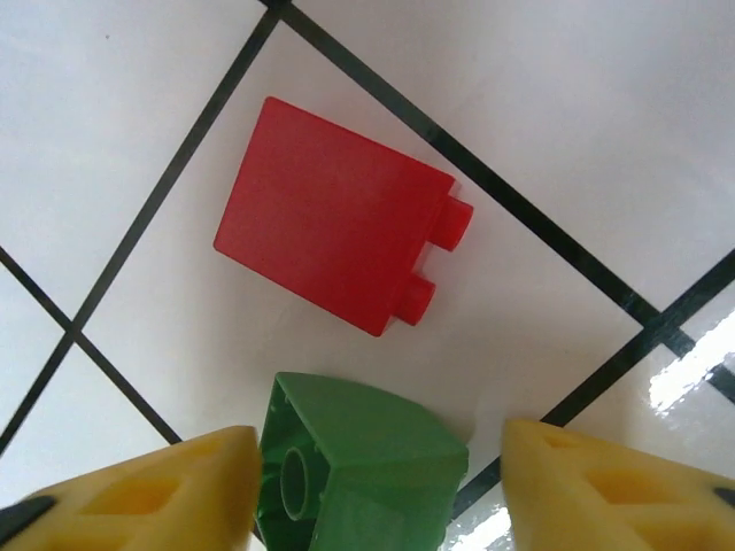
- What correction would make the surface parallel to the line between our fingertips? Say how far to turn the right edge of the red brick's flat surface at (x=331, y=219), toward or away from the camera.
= turn it away from the camera by 15°
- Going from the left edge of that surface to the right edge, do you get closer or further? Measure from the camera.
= closer
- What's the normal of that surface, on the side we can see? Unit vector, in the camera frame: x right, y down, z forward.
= [-0.27, 0.14, -0.95]
